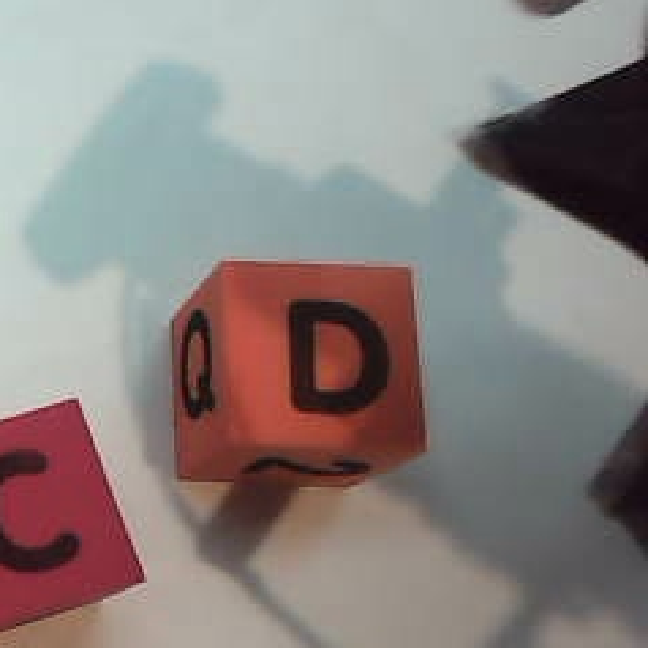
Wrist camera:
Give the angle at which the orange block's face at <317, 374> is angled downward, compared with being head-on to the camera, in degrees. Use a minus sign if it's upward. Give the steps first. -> Normal (right, down, forward): [0.35, -0.30, -0.89]
Result: -16
